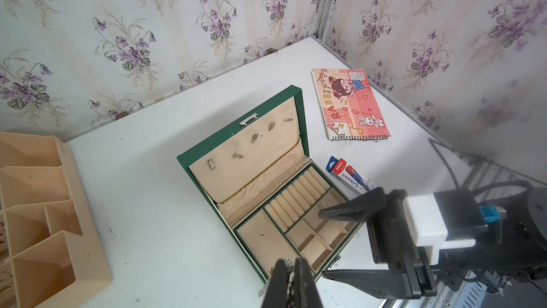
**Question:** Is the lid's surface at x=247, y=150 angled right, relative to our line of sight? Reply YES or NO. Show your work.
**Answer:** Normal (right, down, forward): x=0.64, y=0.46, z=-0.61
Result: YES

